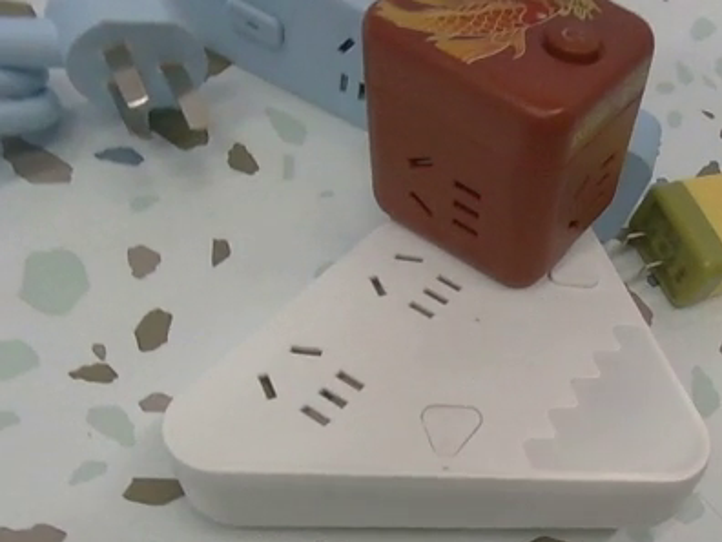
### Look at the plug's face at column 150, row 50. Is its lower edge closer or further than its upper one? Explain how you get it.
Normal (right, down, forward): (0.38, 0.81, -0.45)
Result: further

